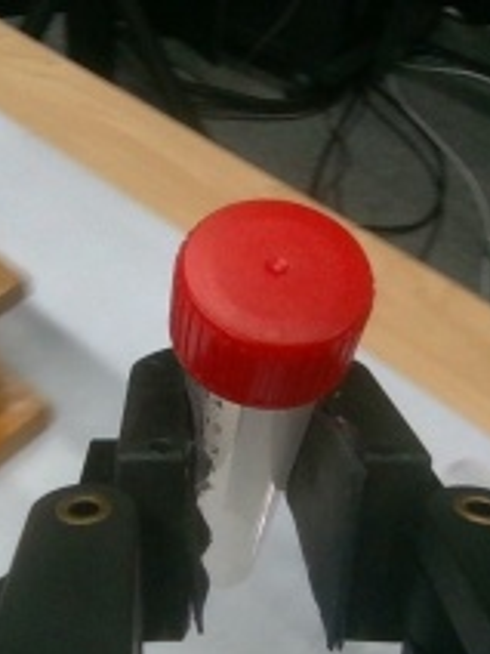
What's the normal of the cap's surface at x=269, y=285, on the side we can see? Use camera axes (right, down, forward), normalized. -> (0.06, -0.56, -0.82)
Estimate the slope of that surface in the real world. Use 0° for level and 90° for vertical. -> 8 deg
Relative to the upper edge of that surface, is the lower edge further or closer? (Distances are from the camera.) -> closer
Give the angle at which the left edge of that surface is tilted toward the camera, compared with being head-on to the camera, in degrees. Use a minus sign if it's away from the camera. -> 7
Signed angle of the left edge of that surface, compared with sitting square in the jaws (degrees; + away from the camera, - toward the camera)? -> 2
